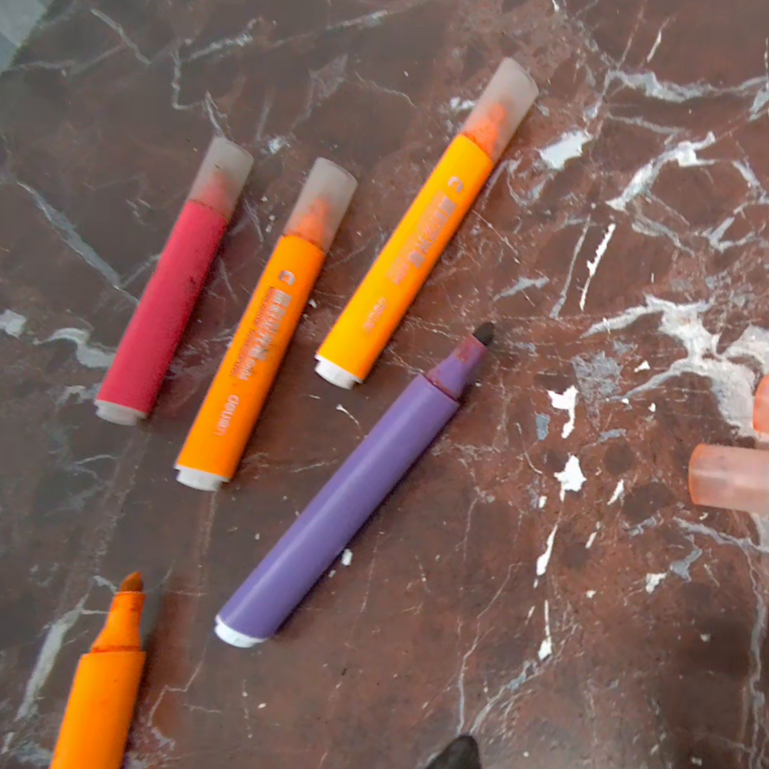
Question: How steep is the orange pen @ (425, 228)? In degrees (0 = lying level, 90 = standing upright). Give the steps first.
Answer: Ends: lower (331, 383); upper (523, 69)
Axis, upper to lower (right, down, forward): (-0.50, 0.87, -0.01)
Up: (-0.69, -0.40, -0.61)
Result: 0 degrees.

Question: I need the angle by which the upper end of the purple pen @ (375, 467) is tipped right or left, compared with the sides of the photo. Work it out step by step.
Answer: Ends: upper (492, 325); lower (230, 644)
Result: 39 degrees right.

